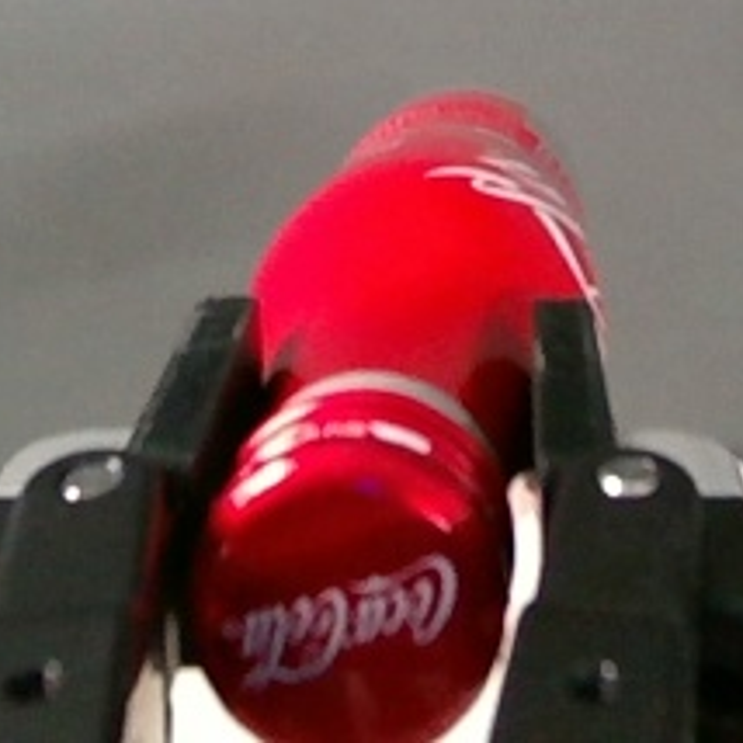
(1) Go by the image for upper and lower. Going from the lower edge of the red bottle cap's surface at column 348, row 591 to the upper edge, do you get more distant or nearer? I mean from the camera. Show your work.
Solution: Normal (right, down, forward): x=0.01, y=0.24, z=-0.97
Result: nearer
